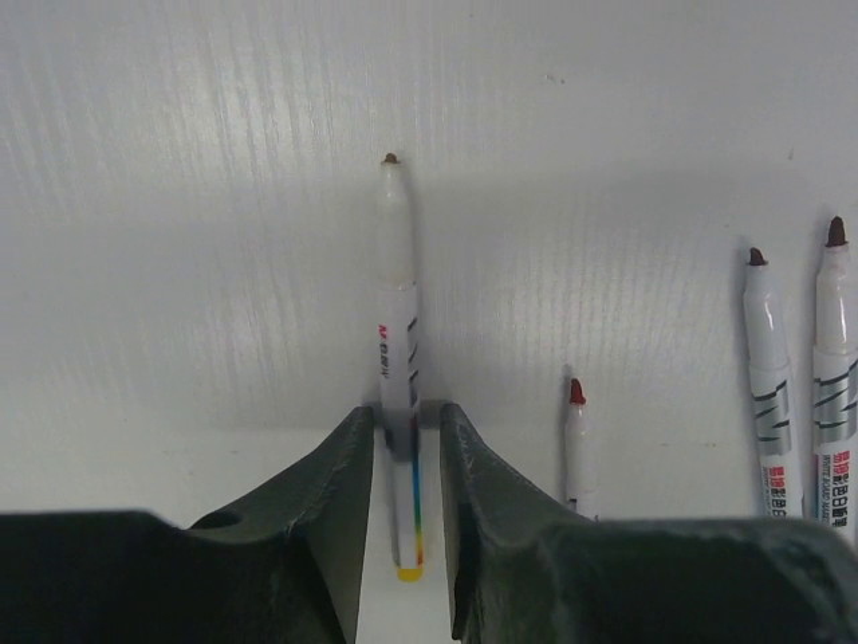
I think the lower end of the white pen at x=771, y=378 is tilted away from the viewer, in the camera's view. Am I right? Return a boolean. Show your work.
Ends: lower x=787, y=517; upper x=756, y=248
Axis, upper to lower (right, down, forward): x=0.33, y=0.88, z=0.34
Result: true
